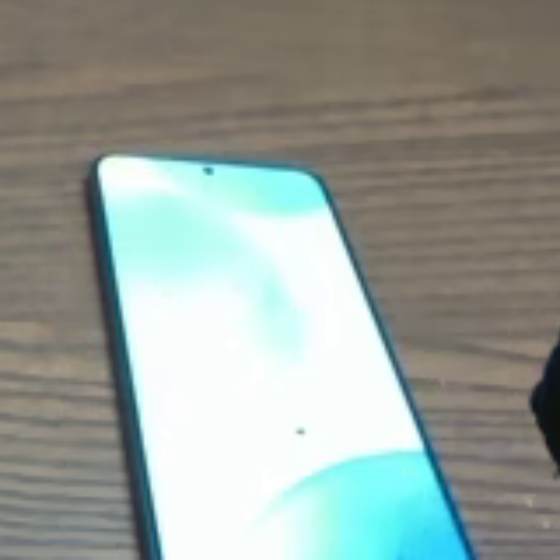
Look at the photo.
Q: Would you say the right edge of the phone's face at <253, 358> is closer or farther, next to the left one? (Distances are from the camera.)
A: farther
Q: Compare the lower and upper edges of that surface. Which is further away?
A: the upper edge
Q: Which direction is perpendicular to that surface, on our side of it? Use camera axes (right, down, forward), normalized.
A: x=0.27, y=-0.68, z=-0.69
